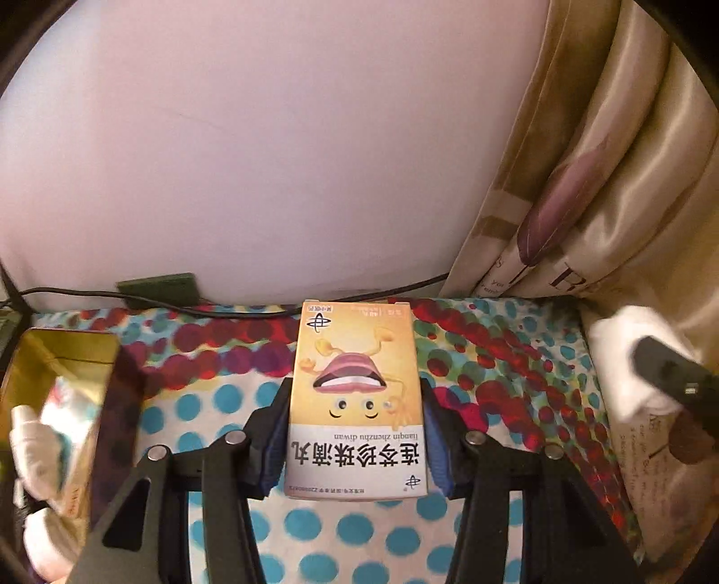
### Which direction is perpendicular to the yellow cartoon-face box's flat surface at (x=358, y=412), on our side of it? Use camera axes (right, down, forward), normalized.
x=0.10, y=-0.63, z=-0.77

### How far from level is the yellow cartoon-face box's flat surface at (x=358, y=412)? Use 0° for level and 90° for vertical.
8°

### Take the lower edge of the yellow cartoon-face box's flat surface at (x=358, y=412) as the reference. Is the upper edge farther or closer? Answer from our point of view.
farther

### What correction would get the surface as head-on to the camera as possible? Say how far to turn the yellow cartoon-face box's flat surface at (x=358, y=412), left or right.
turn it 6° left

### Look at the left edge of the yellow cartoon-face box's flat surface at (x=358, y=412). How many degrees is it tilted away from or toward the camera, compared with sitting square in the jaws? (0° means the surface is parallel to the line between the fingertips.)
4° toward the camera

